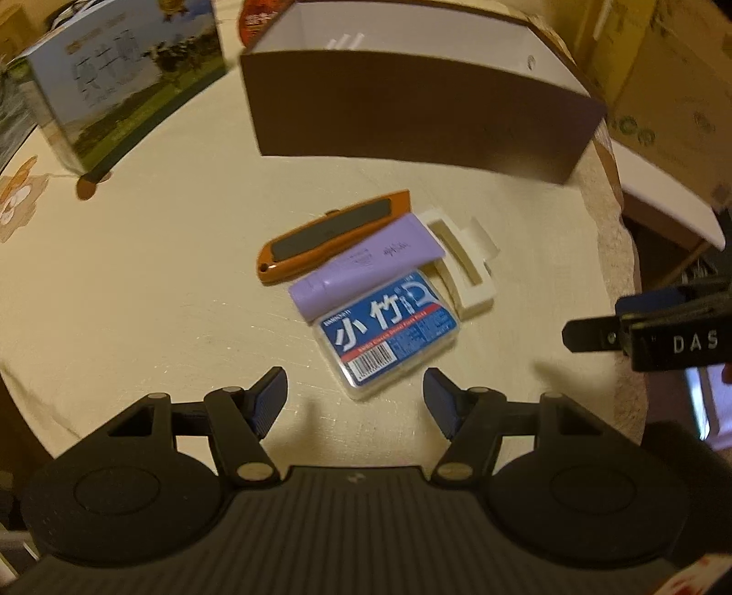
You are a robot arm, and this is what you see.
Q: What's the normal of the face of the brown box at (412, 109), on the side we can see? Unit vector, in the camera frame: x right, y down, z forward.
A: [-0.05, 0.90, -0.44]
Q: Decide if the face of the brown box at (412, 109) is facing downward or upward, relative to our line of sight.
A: Down
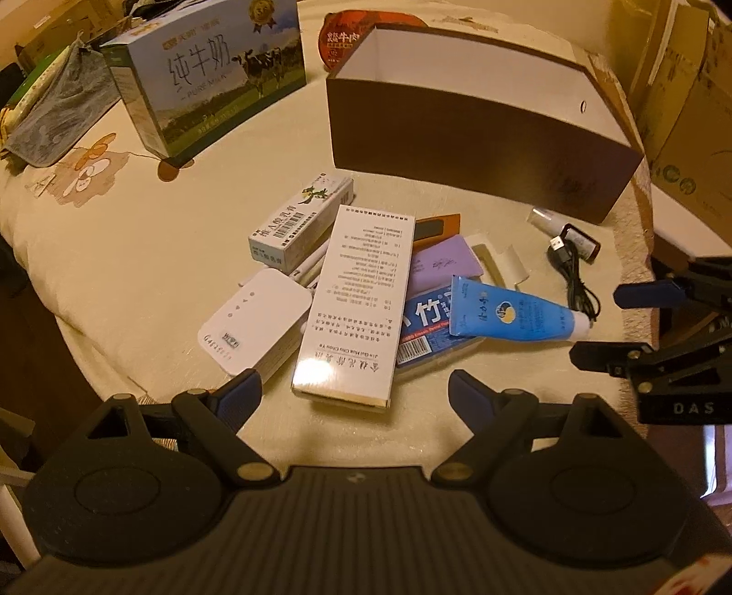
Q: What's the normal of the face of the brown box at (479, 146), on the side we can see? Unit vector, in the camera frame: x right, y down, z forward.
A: [-0.23, 0.86, -0.46]
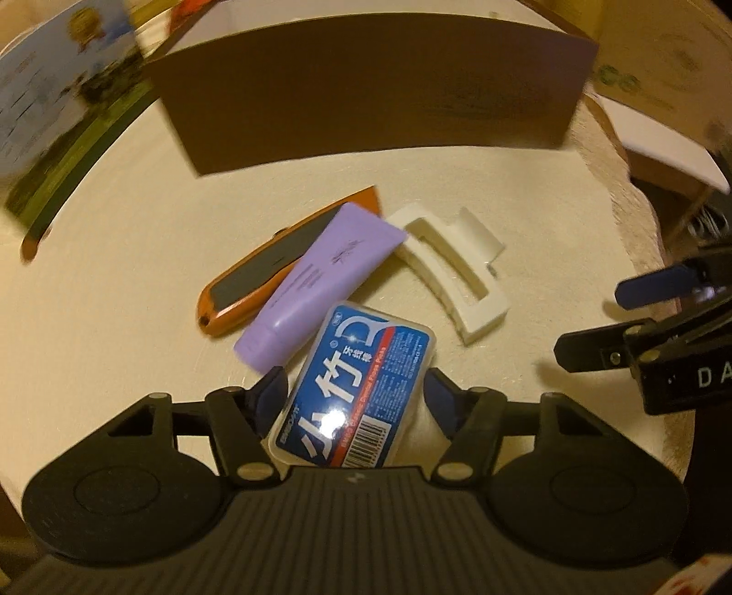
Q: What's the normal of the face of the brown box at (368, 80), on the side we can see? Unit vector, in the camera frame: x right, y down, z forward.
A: [0.10, 0.89, -0.44]
